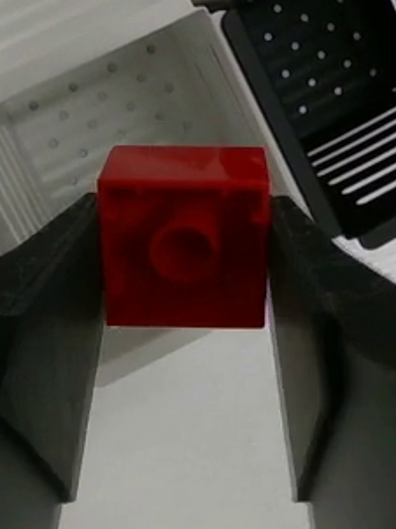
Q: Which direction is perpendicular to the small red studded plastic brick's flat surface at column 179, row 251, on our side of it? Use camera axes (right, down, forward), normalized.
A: x=-0.08, y=0.45, z=-0.89
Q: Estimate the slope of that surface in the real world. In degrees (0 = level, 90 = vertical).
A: 15 deg
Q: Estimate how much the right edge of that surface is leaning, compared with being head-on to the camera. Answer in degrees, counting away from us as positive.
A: -7
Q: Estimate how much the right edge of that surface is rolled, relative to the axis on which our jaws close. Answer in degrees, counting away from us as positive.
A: -4
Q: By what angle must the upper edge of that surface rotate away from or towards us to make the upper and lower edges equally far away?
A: turn it 26 deg away from us
